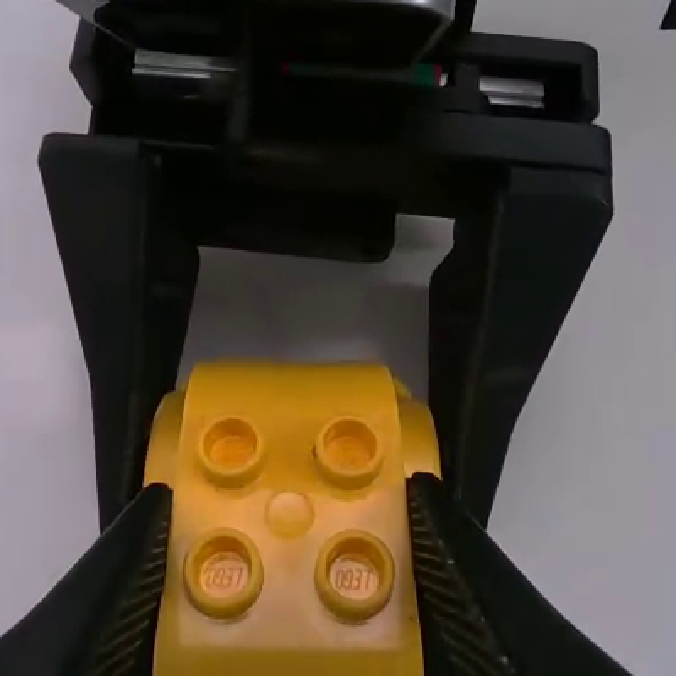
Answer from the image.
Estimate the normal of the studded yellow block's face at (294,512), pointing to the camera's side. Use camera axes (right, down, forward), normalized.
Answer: x=0.07, y=-0.52, z=-0.85
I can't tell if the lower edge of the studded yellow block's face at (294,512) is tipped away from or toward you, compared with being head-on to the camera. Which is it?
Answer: Toward.
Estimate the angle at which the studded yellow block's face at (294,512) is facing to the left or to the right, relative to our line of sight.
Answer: Right by 1 degree.
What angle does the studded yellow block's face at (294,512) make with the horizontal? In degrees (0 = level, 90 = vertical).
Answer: 0 degrees.
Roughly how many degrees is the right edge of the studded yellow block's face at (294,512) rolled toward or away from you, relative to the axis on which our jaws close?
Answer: Away by 1 degree.
